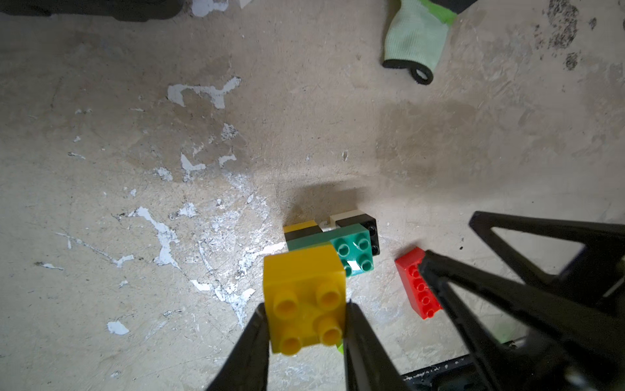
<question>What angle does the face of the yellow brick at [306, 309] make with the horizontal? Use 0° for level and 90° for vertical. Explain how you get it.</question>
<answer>Normal (right, down, forward): [0.14, 0.04, -0.99]
Up: [0.21, 0.14, -0.97]
Result: 7°</answer>
